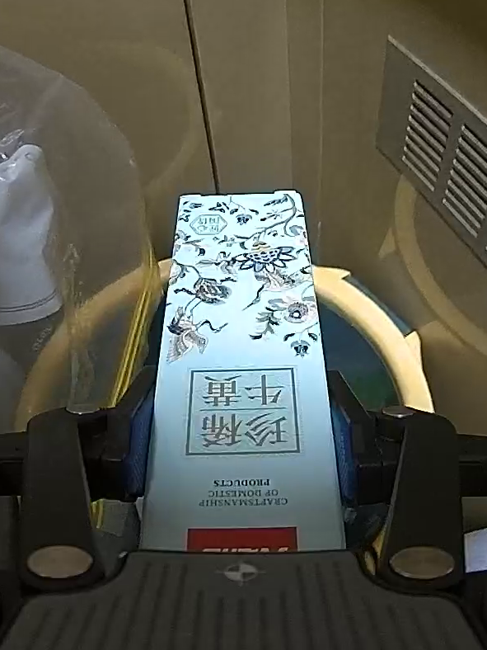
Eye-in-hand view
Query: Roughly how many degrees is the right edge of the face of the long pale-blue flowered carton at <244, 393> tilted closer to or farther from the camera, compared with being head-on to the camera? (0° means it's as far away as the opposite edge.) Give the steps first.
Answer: Normal (right, down, forward): (-0.03, -0.70, -0.71)
Result: 2° closer to the camera
